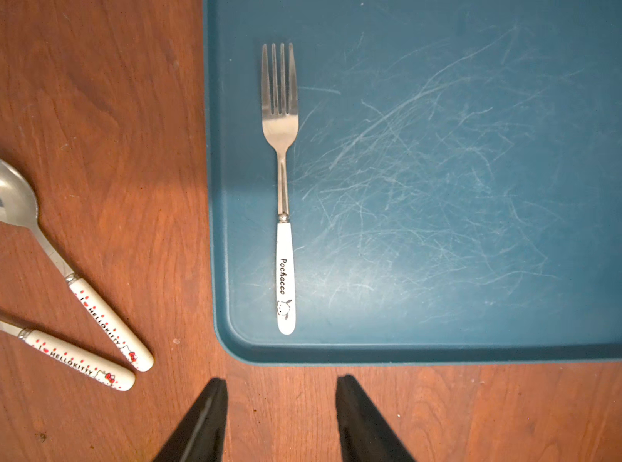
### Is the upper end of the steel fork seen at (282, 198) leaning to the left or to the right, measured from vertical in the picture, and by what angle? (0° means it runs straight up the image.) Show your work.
Ends: upper (277, 43); lower (287, 334)
Result: 2 degrees left

